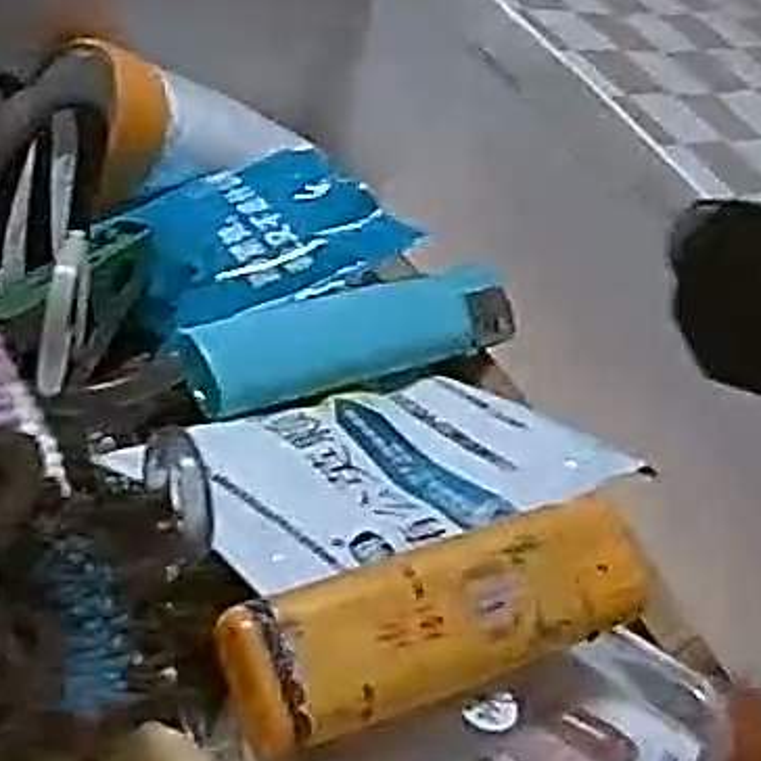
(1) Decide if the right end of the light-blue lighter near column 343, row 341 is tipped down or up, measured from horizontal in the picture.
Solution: up
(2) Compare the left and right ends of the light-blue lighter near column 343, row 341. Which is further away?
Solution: right
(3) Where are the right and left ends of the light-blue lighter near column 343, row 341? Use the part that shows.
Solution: column 511, row 305 and column 174, row 378
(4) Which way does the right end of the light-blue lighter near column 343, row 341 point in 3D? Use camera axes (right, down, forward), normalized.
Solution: [0.76, -0.18, 0.62]
